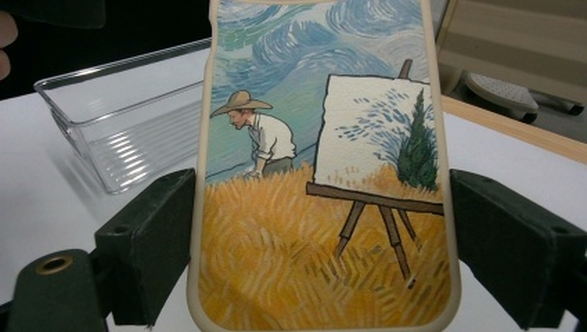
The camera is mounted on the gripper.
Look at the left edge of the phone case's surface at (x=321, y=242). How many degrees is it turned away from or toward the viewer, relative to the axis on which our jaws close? away by 2 degrees
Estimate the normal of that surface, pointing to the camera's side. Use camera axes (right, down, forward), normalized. x=-0.03, y=-0.14, z=-0.99
